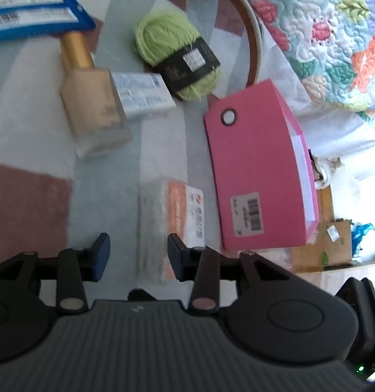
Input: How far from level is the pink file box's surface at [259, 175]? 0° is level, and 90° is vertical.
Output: 89 degrees
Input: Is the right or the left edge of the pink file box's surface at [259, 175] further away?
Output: the left edge
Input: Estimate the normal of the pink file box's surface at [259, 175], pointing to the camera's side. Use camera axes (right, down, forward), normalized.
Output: x=-0.61, y=-0.02, z=-0.79
